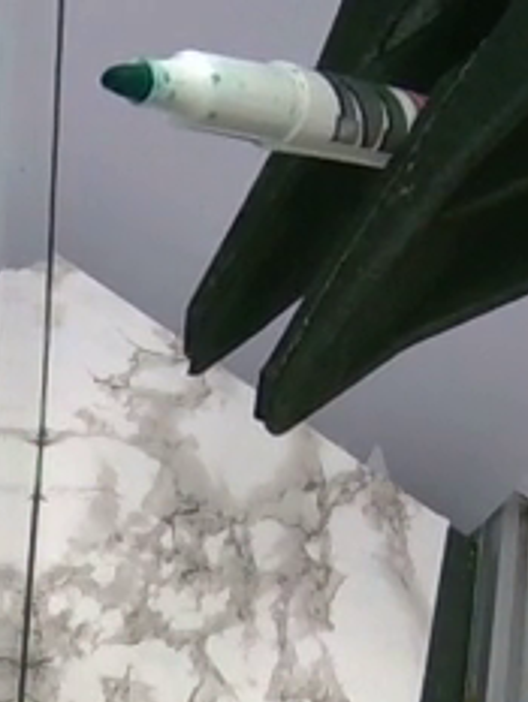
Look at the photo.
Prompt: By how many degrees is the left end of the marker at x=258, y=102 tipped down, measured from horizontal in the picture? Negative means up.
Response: -11

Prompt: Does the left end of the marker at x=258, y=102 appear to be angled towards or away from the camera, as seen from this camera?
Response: towards

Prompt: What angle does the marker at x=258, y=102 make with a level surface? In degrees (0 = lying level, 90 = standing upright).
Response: 2 deg

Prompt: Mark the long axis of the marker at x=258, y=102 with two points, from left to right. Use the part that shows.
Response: x=104, y=73 and x=415, y=132

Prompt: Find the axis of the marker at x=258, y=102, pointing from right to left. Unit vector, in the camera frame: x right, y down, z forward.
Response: x=-0.52, y=0.02, z=-0.86

